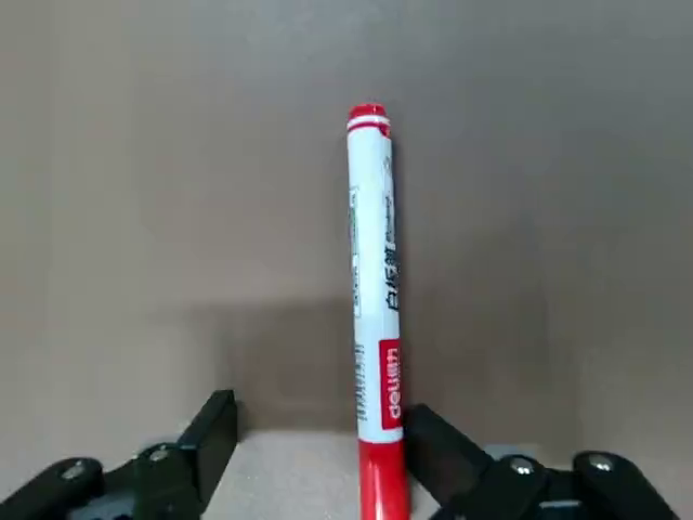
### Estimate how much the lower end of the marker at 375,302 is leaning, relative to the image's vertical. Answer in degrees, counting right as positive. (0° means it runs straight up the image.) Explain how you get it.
Ends: lower 384,519; upper 367,104
Result: 2

